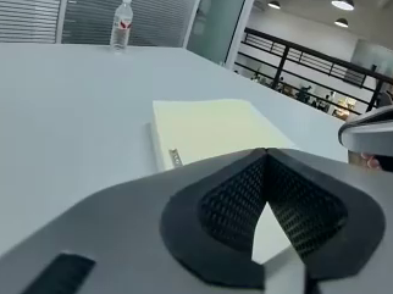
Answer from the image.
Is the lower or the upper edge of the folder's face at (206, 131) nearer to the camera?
Lower
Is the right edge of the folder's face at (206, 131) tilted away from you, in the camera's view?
Yes
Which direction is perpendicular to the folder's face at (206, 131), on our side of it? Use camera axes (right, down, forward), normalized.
(0.16, -0.75, -0.64)
